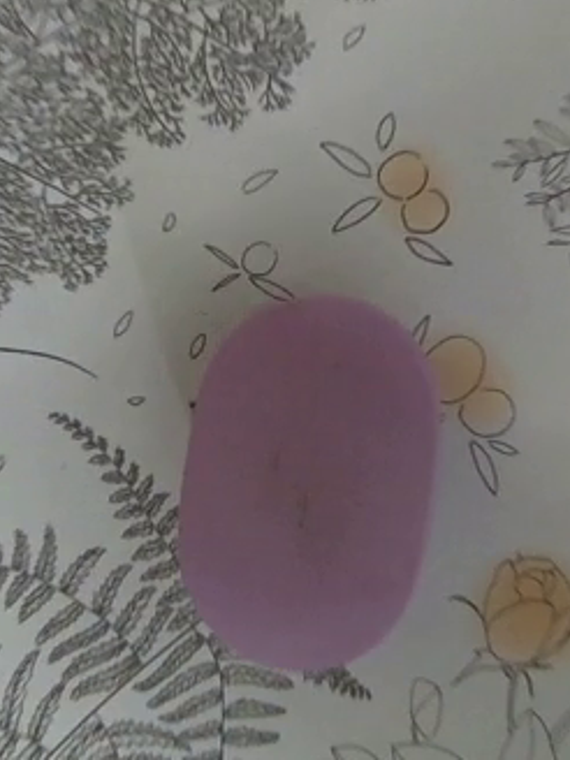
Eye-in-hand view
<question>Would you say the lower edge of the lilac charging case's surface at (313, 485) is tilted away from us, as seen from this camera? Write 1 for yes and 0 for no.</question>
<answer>1</answer>
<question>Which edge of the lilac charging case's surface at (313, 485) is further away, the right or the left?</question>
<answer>Left</answer>
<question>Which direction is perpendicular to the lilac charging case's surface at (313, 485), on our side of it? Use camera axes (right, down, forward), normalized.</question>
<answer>x=-0.18, y=0.10, z=-0.98</answer>
